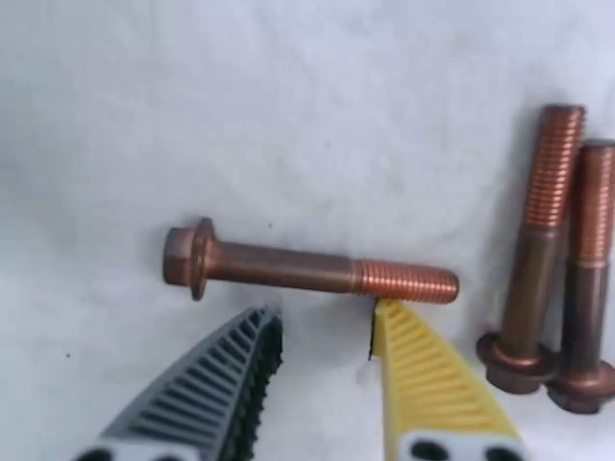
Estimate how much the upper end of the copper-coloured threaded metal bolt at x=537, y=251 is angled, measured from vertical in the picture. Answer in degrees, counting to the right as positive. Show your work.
Ends: upper x=564, y=105; lower x=510, y=392
Result: 10
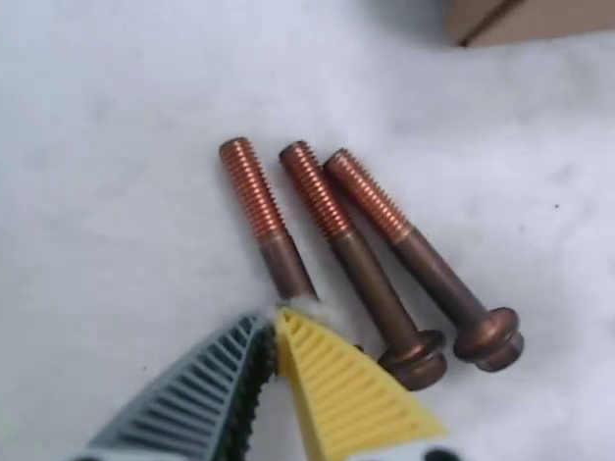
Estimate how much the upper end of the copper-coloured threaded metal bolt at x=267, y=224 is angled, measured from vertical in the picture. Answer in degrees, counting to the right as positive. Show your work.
Ends: upper x=230, y=140; lower x=303, y=305
Result: -24
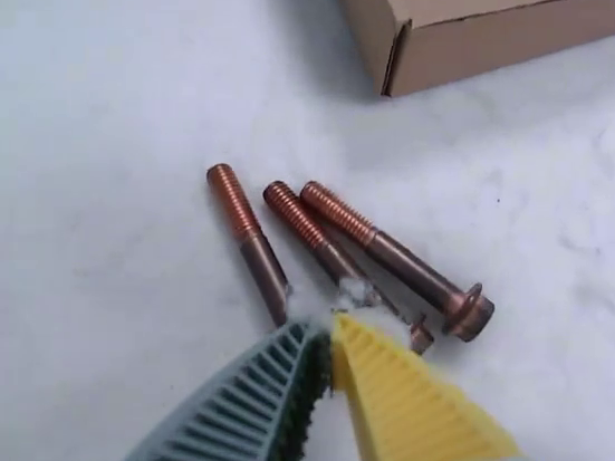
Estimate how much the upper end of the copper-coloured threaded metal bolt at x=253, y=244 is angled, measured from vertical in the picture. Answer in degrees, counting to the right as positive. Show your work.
Ends: upper x=217, y=164; lower x=287, y=322
Result: -24
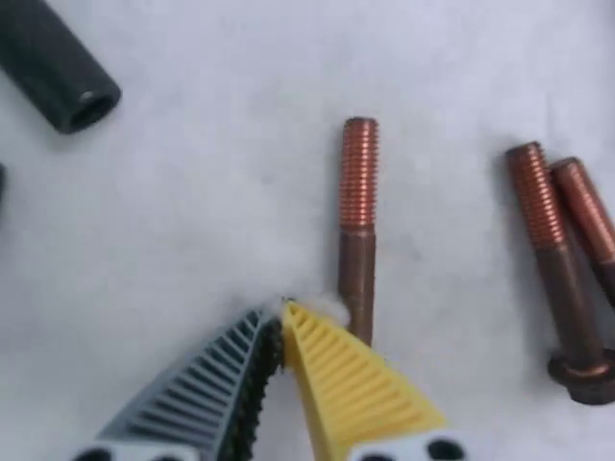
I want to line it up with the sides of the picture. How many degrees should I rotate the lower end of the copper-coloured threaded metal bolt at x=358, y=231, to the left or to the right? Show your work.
Ends: lower x=357, y=343; upper x=358, y=118
Result: 0°
